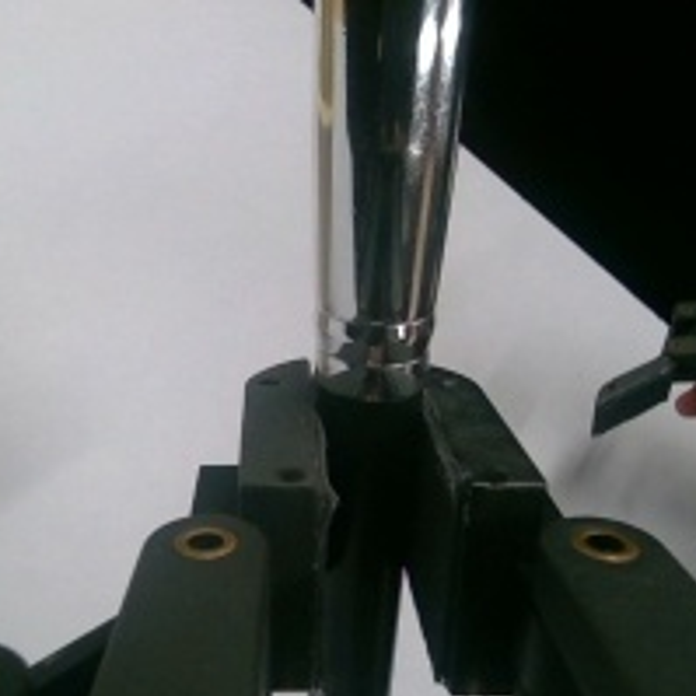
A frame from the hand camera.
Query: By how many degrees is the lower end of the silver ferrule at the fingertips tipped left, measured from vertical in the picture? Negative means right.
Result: 3
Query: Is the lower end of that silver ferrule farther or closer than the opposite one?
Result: Farther
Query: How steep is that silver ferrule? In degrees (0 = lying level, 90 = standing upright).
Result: 57°
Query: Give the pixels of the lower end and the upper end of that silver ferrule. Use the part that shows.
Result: (371, 397) and (394, 1)
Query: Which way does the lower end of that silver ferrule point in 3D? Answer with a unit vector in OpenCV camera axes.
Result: [-0.03, 0.90, 0.44]
